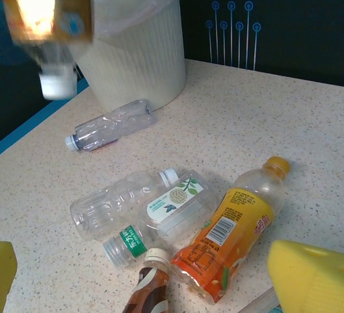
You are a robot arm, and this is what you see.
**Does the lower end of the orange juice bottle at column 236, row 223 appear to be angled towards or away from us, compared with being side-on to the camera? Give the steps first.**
Ends: lower column 190, row 287; upper column 283, row 159
Axis, upper to lower (right, down, forward): x=-0.62, y=0.65, z=-0.43
Result: Towards us.

